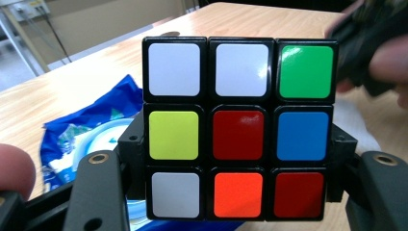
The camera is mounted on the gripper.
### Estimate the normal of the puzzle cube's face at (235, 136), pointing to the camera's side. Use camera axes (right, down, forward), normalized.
[-0.06, 0.13, -0.99]

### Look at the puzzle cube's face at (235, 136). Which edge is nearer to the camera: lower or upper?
upper

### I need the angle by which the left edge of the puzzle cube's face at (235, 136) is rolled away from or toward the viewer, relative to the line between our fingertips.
away by 3 degrees

